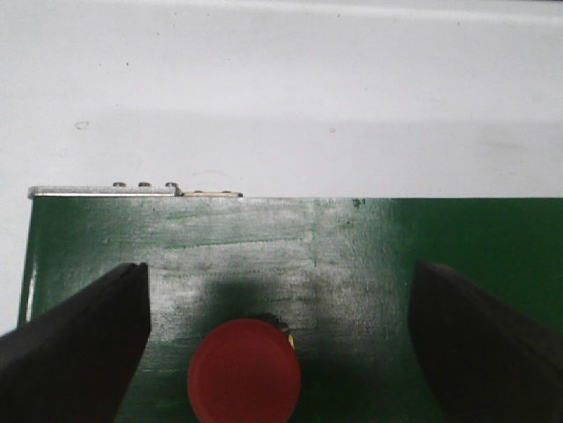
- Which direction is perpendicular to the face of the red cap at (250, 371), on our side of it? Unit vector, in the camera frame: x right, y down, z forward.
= x=0.05, y=-0.31, z=-0.95
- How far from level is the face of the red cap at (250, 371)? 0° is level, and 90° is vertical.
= 5°
